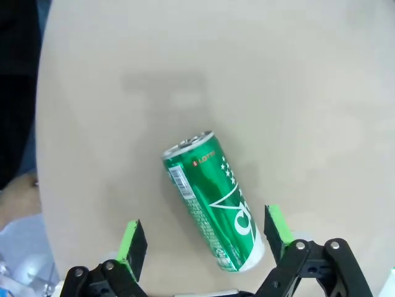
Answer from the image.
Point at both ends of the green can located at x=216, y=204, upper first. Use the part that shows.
x=183, y=140 and x=250, y=268
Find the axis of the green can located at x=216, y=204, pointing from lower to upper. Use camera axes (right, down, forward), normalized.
[-0.45, -0.88, -0.14]
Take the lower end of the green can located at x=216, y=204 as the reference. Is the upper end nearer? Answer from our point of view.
yes
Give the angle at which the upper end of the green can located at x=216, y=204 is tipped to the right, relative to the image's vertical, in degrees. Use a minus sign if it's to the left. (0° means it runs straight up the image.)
-28
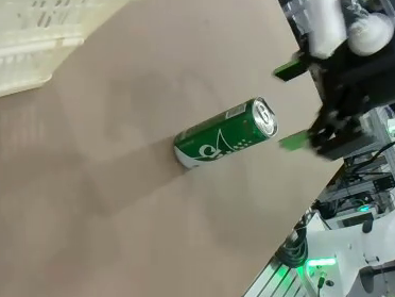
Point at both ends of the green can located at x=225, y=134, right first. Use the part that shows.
x=274, y=115 and x=176, y=155
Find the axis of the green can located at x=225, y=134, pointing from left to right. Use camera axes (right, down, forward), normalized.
[0.76, -0.31, -0.58]
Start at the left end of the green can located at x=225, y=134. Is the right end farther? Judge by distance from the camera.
no
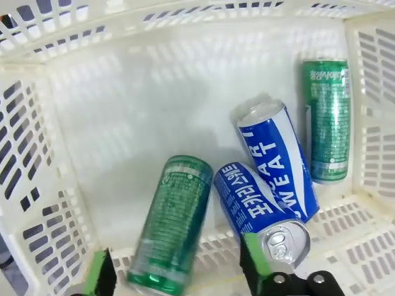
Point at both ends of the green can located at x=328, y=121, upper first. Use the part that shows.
x=322, y=59 and x=328, y=184
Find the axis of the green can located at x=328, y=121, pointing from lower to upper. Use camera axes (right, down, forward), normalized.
[-0.16, -0.95, -0.25]
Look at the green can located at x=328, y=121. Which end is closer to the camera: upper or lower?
upper
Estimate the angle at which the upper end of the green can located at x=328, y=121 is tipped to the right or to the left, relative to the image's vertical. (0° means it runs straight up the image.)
3 degrees left
